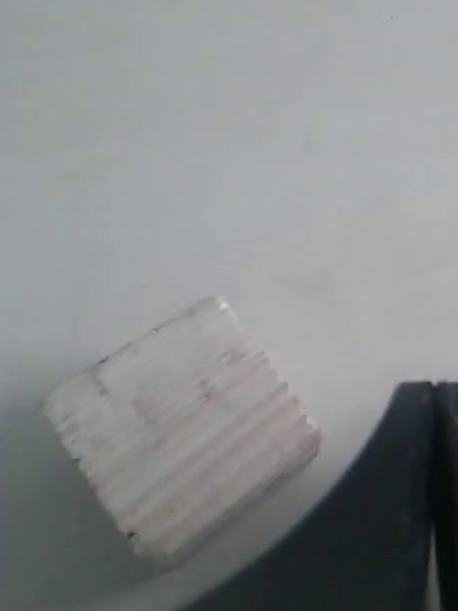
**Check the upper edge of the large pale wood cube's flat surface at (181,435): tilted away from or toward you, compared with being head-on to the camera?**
away

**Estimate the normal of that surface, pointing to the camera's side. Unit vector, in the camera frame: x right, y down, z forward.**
x=-0.06, y=-0.32, z=-0.95

